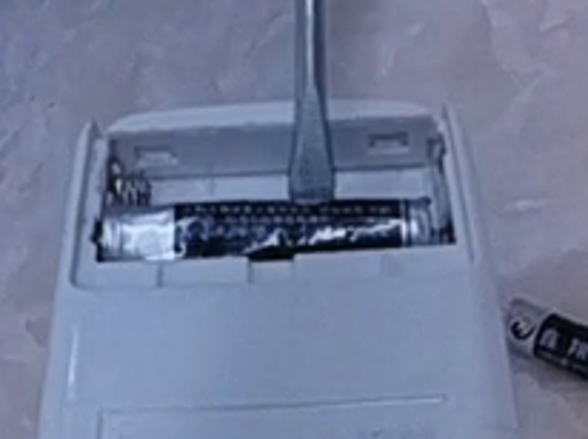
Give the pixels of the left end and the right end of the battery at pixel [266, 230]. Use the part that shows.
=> [96, 239] and [437, 219]
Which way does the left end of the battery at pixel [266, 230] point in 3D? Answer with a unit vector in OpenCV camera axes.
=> [-1.00, 0.06, -0.04]
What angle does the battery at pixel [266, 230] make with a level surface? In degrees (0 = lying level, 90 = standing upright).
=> 32°
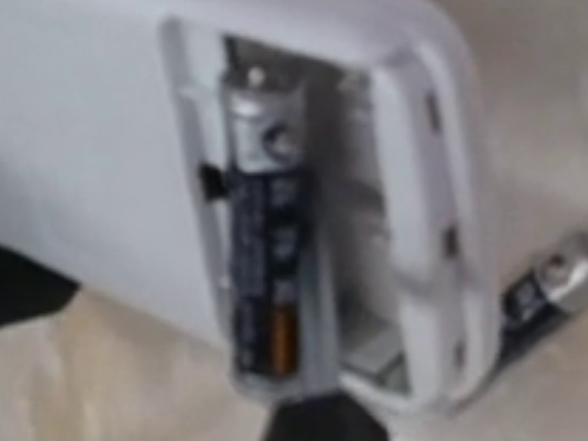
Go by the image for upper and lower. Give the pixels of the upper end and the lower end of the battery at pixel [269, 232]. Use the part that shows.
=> [271, 66] and [266, 400]
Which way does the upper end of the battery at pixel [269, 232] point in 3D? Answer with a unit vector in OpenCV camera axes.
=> [0.02, -0.90, -0.43]
